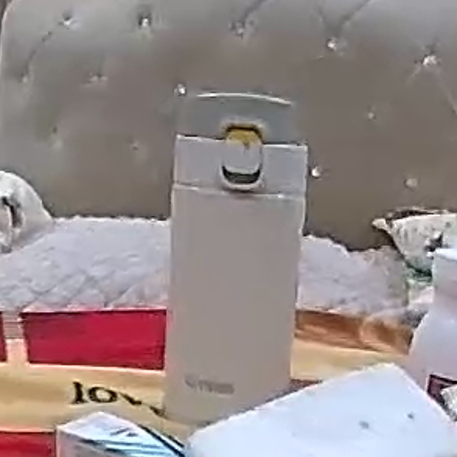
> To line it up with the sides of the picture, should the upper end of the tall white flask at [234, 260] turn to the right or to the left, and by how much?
Turn it 6 degrees left
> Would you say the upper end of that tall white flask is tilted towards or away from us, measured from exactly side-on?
Towards
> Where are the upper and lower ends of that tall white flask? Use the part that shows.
[250, 94] and [215, 428]
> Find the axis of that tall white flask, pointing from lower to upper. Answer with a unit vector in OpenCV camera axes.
[0.11, -0.98, -0.18]
